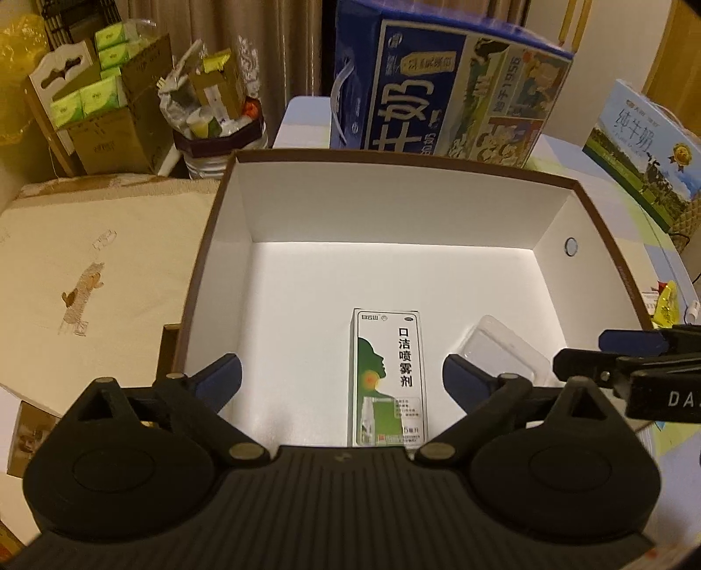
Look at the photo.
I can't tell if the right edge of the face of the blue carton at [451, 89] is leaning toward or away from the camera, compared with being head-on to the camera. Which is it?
Away from the camera

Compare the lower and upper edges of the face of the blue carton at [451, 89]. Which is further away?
The lower edge

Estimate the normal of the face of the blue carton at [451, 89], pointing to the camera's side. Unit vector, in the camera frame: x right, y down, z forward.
(0.34, 0.81, -0.47)

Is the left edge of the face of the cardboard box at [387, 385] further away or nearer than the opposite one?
Nearer

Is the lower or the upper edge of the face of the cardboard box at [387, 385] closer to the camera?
The lower edge

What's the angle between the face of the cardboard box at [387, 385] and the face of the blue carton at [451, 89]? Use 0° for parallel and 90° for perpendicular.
89°

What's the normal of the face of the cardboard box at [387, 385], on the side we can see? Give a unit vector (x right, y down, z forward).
(0.09, -0.54, -0.83)

